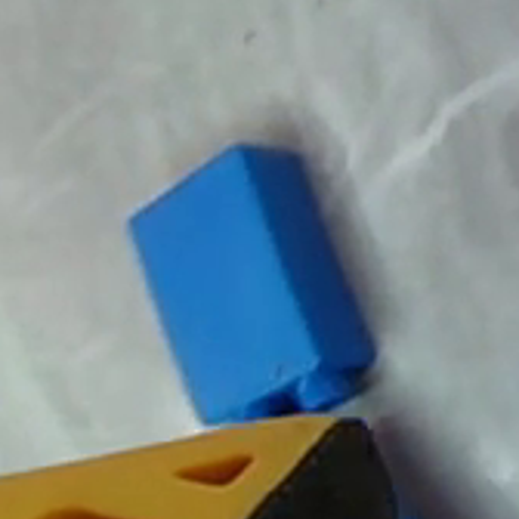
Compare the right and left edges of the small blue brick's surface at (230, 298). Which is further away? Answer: the left edge
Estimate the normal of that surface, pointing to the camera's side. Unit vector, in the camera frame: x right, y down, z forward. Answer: x=-0.66, y=0.02, z=-0.75
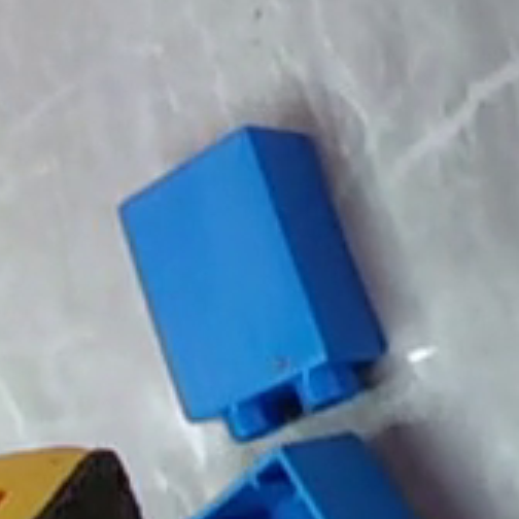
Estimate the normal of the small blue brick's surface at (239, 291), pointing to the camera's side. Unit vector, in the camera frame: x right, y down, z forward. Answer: x=-0.64, y=0.01, z=-0.77
